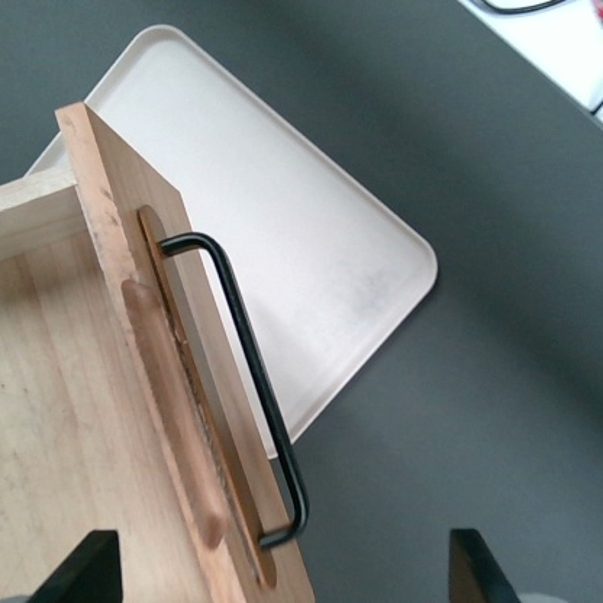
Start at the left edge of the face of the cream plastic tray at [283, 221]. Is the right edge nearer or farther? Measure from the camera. nearer
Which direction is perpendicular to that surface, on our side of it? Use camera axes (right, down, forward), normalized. x=-0.13, y=-0.06, z=-0.99
